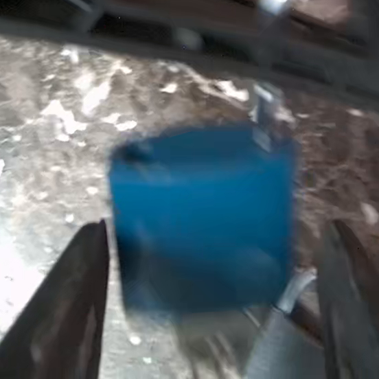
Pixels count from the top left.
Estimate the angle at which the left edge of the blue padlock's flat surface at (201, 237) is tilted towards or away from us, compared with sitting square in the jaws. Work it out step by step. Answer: Normal (right, down, forward): (0.03, 0.51, -0.86)
Line between the fingertips: (1.00, 0.00, -0.03)
Result: Towards us by 3°
